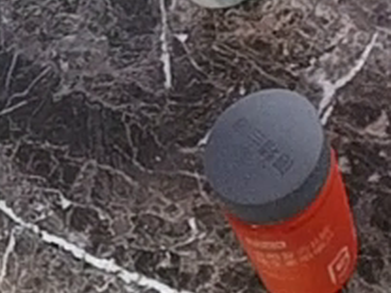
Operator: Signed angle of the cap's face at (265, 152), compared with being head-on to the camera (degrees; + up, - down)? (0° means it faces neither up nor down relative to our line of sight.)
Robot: 32
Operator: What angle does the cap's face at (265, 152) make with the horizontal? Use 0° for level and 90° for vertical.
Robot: 1 degree
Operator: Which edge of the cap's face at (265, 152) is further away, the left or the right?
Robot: the left edge
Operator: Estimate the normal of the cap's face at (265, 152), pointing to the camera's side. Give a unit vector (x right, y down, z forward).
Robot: [-0.34, -0.52, -0.78]
